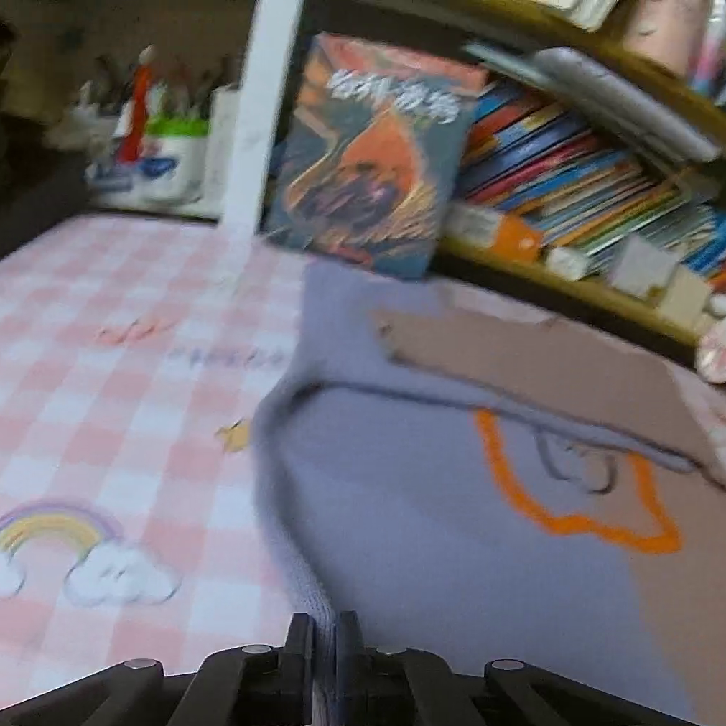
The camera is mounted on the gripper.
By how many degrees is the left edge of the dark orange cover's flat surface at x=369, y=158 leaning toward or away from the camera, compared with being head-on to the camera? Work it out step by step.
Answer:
Normal (right, down, forward): (-0.12, 0.26, -0.96)
Result: away from the camera by 6 degrees
